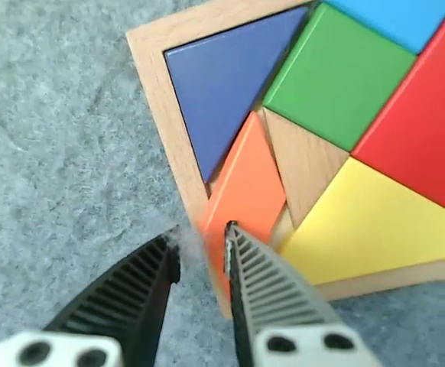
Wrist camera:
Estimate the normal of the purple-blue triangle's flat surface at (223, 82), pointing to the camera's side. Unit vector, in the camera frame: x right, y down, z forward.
(-0.02, 0.31, -0.95)

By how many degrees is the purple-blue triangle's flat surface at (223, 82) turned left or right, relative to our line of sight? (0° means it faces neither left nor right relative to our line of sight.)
1 degree left.

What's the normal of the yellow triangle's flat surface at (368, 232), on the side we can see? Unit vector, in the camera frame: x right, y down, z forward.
(-0.03, 0.33, -0.94)

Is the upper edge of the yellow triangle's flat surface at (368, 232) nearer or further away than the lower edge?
Nearer.

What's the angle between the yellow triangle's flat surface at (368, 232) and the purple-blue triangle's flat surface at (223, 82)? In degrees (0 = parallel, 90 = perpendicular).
2 degrees.

